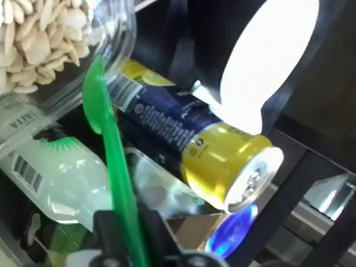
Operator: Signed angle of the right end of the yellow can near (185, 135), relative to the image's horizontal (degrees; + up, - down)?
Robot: -38
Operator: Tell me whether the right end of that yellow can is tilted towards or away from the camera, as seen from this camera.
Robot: Towards
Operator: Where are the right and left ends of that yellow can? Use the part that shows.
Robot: (260, 193) and (115, 79)
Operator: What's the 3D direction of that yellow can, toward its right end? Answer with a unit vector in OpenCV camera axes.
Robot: (0.68, 0.57, -0.46)
